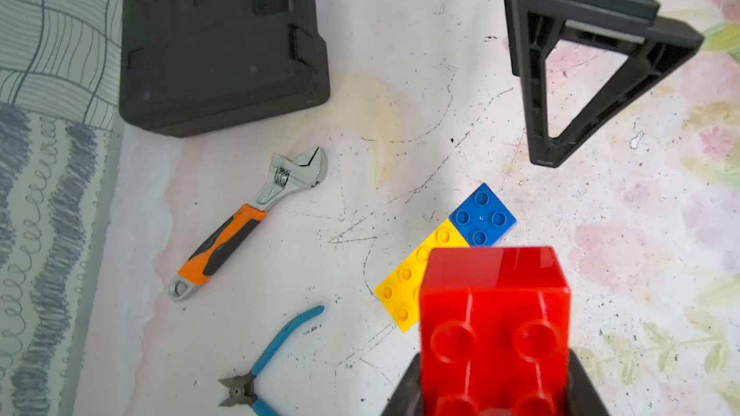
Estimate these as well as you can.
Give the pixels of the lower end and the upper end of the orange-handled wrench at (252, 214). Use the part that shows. (169, 297) and (319, 147)
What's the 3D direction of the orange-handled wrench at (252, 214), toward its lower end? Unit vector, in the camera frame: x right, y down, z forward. x=-0.68, y=0.69, z=0.24
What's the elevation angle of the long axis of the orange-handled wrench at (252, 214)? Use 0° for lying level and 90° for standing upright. 1°.
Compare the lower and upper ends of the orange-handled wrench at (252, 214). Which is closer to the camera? Upper.
